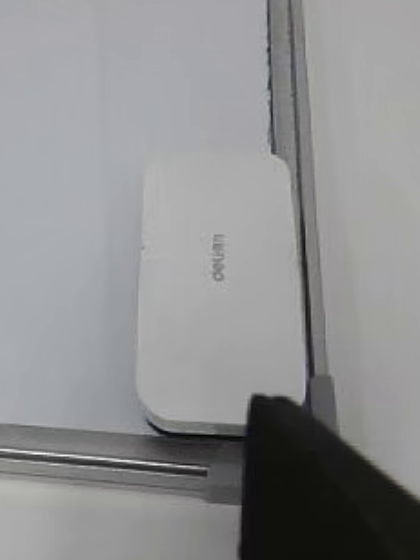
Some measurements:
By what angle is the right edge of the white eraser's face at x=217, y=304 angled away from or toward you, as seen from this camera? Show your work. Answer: Normal (right, down, forward): [0.06, -0.57, -0.82]
Result: 5 degrees away
